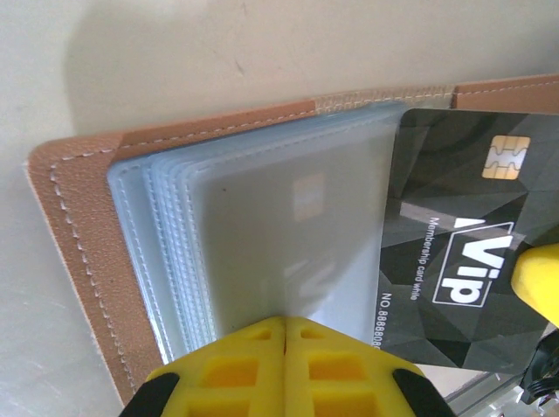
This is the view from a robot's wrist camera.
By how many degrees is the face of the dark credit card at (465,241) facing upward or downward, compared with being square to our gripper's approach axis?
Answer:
0 degrees
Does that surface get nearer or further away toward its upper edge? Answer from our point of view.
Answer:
Nearer
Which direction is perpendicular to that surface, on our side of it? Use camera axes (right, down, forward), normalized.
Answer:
x=-0.10, y=0.43, z=-0.90
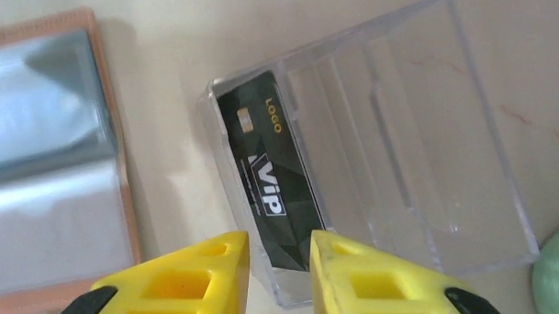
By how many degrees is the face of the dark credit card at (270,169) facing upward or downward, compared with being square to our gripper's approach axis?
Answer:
20 degrees up
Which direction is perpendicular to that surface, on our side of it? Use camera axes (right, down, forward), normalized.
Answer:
x=-0.49, y=0.19, z=-0.85
